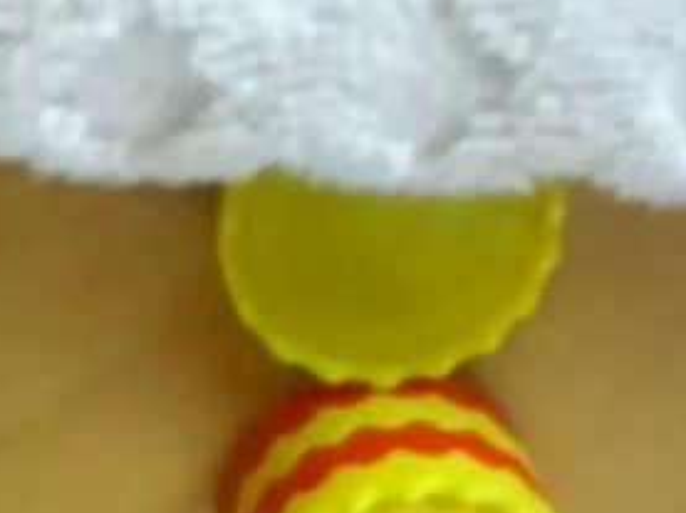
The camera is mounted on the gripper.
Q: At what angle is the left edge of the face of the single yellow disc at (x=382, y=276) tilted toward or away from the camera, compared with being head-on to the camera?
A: Toward by 12°.
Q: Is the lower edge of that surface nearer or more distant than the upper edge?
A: More distant.
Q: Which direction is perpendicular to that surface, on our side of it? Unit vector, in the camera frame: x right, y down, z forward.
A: (0.16, 0.42, -0.89)
